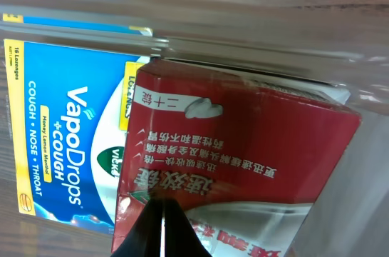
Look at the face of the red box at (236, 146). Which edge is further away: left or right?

Right

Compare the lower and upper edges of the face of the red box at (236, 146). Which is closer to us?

Upper

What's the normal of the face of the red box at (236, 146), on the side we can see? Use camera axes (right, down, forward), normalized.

(0.09, 0.31, -0.95)

